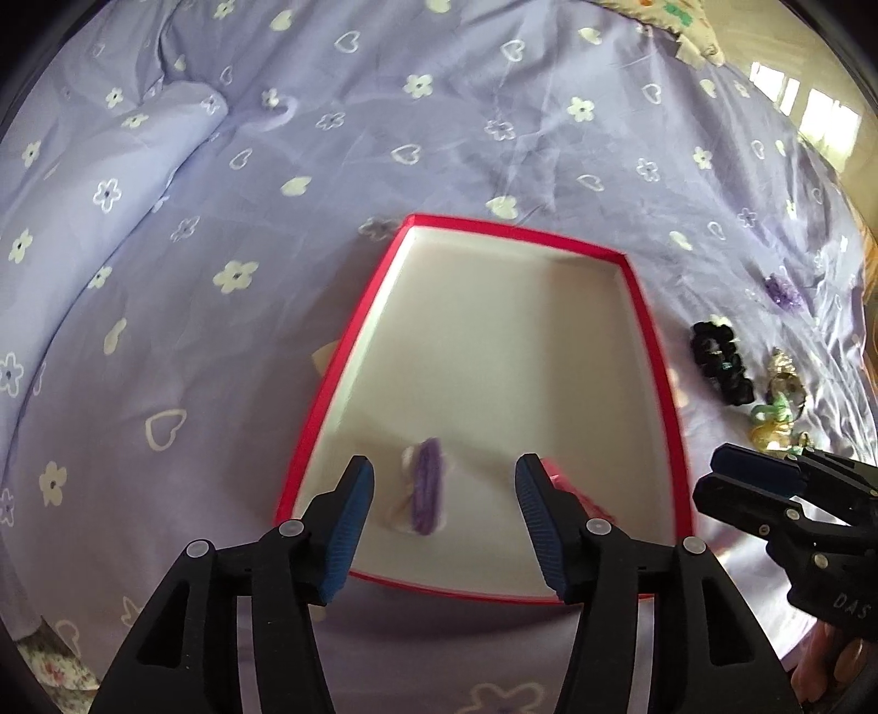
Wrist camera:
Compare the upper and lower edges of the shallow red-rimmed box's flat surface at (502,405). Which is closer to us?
the lower edge
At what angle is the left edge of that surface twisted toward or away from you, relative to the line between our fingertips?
2° toward me
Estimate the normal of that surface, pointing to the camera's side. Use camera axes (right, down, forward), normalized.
(0.03, -0.62, -0.79)
